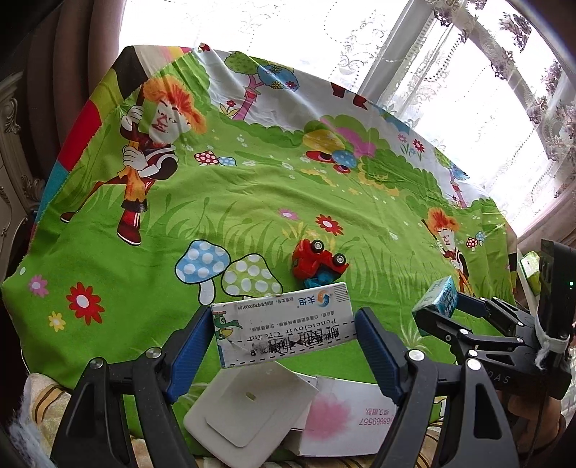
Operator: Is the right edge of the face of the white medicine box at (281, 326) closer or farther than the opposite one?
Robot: farther
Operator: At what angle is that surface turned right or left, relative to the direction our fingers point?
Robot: 10 degrees right
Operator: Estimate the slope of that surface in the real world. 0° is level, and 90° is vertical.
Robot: 20 degrees
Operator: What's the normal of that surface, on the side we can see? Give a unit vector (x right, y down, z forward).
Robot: [0.18, -0.38, -0.91]
